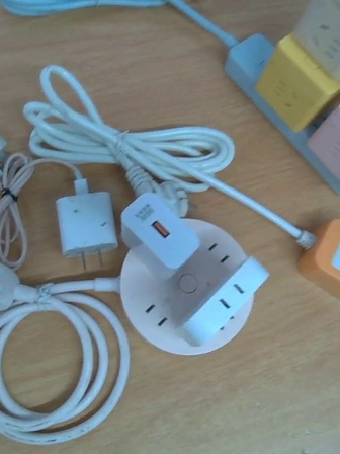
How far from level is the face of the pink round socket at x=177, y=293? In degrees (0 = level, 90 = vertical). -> 0 deg
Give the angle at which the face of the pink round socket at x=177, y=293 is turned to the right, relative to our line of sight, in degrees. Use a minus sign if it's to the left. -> 8
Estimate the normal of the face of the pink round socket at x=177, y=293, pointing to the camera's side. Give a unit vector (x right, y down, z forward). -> [0.12, -0.29, -0.95]
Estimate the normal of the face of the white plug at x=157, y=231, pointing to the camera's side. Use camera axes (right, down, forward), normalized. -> [0.11, -0.29, -0.95]
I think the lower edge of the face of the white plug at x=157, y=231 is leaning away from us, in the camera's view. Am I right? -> no
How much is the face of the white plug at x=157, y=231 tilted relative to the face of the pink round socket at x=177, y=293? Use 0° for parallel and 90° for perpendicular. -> 1 deg
